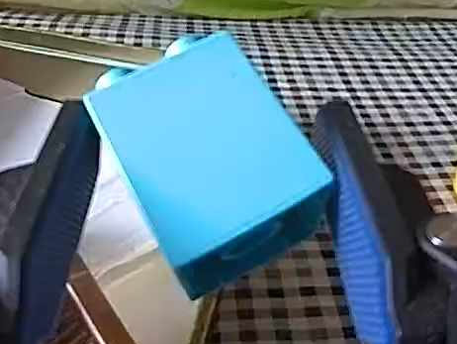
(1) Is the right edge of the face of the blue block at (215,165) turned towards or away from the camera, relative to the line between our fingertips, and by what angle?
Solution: towards by 4 deg
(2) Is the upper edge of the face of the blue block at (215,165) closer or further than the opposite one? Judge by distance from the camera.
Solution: further
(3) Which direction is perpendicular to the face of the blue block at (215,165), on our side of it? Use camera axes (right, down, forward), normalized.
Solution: x=-0.03, y=-0.38, z=-0.92
